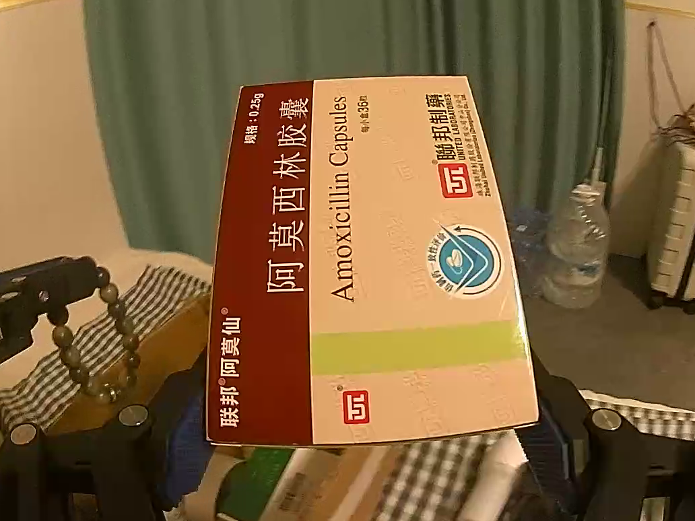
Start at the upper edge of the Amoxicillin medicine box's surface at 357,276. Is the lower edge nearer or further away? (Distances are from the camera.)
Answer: Nearer
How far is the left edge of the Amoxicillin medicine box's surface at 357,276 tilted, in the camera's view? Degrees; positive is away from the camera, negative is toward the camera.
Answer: 3
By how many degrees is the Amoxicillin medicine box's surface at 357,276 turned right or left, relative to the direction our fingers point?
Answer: 2 degrees left
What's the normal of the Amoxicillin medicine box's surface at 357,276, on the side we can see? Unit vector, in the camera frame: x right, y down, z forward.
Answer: (-0.08, -0.36, -0.93)
